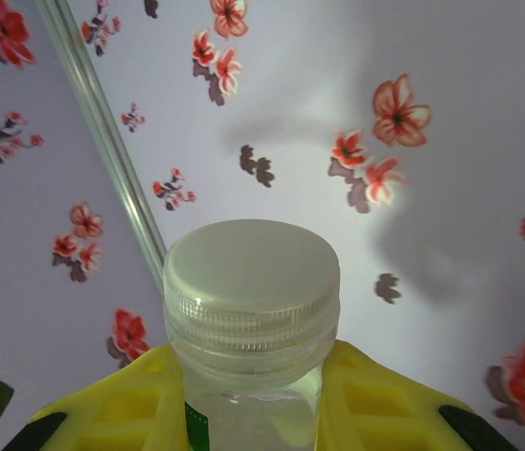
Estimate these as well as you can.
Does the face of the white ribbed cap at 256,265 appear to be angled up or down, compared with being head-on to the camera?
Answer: up
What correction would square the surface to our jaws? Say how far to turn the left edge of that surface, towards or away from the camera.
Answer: turn it 1 deg away from the camera
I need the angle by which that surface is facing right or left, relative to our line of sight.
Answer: 1 deg right
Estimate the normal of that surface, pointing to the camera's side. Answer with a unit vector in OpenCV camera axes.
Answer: (0.02, -0.90, -0.44)
